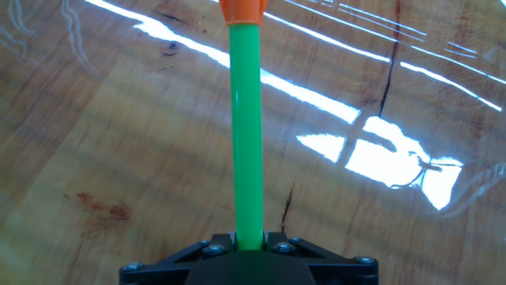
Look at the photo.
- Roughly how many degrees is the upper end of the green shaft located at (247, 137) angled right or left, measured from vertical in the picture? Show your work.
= Ends: upper (244, 23); lower (250, 250)
Result: 2° left.
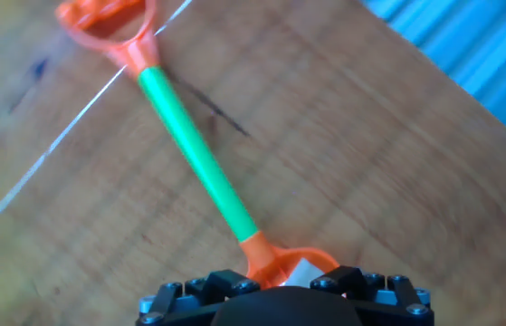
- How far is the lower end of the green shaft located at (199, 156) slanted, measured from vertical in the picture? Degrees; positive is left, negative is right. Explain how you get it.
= Ends: lower (249, 237); upper (145, 69)
Result: -32
